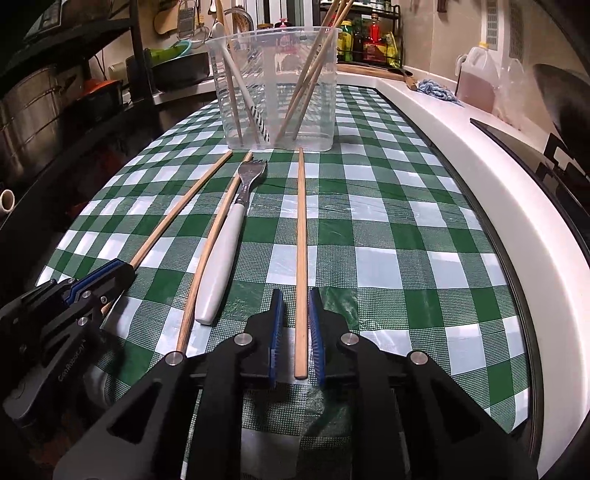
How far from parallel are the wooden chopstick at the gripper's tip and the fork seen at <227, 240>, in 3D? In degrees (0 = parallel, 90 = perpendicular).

2°

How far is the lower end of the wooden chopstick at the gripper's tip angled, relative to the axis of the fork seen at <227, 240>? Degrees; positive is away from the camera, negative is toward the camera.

-1

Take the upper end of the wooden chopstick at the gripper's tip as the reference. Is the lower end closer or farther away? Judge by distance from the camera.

closer

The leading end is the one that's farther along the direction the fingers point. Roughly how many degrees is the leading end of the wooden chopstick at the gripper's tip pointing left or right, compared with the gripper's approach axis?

1° right

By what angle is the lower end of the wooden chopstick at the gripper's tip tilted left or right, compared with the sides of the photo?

0°

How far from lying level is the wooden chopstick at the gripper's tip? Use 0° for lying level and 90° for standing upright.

1°

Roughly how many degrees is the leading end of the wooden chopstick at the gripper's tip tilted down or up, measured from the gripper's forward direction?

33° up

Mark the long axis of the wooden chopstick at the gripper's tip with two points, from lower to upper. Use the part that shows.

<301, 379> and <301, 147>

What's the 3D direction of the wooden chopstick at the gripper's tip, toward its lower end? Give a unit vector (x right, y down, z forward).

[-0.02, 0.73, -0.68]

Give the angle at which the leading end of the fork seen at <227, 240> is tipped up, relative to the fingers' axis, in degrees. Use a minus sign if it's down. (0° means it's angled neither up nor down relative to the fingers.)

33

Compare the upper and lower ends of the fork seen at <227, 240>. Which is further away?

the upper end

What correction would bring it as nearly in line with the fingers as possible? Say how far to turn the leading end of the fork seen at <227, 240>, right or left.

turn it 4° left

